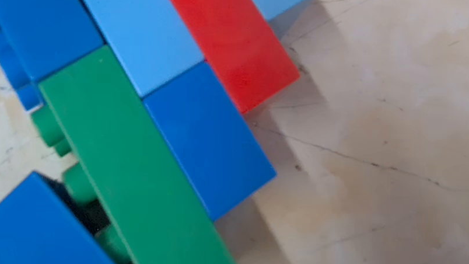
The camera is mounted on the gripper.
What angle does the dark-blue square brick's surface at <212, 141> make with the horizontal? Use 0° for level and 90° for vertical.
2 degrees

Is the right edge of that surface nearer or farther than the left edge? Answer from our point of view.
Farther

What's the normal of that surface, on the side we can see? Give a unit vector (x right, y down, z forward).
[0.24, -0.19, -0.95]

